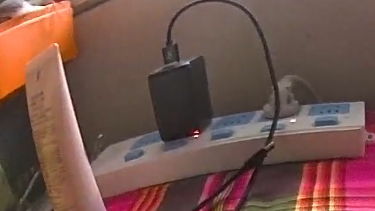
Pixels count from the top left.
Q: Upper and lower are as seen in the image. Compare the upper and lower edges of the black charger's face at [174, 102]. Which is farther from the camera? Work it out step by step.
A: Normal (right, down, forward): [-0.08, 0.25, -0.96]
Result: Lower
